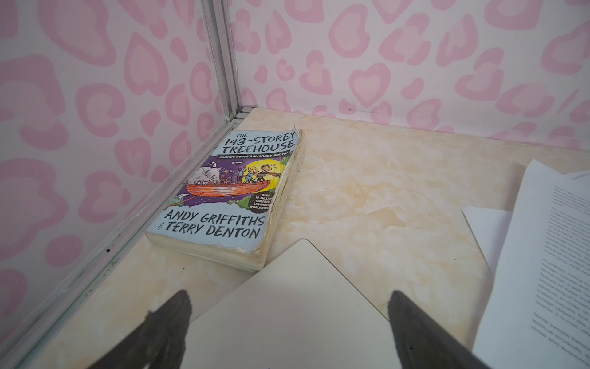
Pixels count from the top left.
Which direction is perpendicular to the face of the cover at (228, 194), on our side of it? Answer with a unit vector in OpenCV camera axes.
(-0.09, -0.75, -0.66)

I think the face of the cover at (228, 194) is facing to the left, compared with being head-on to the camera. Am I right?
Yes.

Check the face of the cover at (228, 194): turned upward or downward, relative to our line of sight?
Up.

